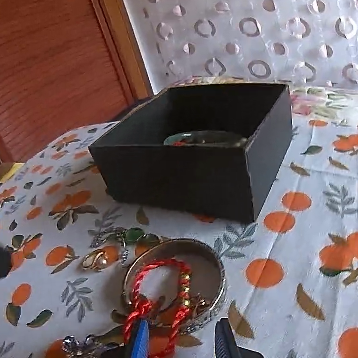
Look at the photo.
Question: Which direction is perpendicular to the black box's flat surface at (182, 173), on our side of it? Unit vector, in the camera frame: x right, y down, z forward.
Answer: [-0.47, 0.59, -0.66]

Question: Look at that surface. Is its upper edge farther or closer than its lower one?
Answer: Closer.

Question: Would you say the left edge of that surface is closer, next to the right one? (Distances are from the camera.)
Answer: No.

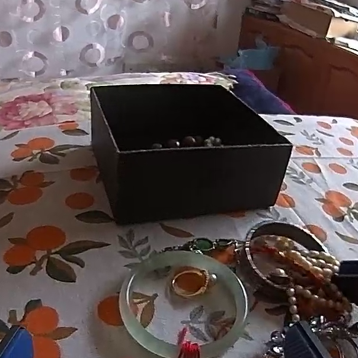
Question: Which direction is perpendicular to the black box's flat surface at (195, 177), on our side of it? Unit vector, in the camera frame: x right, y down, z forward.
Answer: [0.31, 0.55, -0.78]

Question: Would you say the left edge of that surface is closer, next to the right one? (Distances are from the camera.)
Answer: Yes.

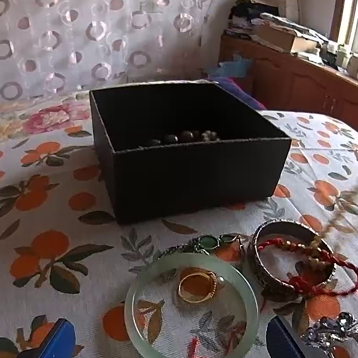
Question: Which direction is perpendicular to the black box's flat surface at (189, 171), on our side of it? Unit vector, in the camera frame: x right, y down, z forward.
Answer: [0.35, 0.58, -0.74]

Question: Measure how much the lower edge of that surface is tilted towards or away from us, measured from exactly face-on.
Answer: Away by 37 degrees.

